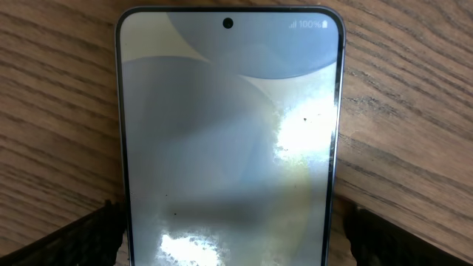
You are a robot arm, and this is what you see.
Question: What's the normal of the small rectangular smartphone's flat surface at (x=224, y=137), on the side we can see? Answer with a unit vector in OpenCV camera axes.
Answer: (-0.01, 0.17, -0.99)

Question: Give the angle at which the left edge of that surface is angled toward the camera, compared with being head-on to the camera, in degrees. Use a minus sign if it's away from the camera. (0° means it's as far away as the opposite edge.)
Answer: -4

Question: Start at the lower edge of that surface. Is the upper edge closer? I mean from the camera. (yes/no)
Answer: yes

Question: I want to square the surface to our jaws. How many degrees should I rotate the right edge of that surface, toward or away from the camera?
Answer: turn it 1 degree away from the camera

